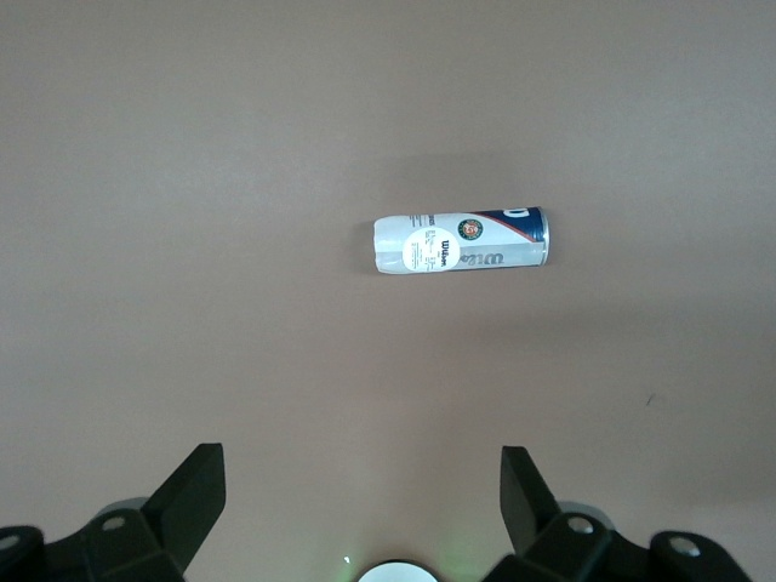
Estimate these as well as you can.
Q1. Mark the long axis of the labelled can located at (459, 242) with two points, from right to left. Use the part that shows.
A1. (548, 239) and (374, 244)

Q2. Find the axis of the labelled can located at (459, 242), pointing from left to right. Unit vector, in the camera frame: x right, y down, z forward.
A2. [1.00, -0.03, -0.01]

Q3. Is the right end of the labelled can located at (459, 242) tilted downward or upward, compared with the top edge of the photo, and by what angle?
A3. 2° upward

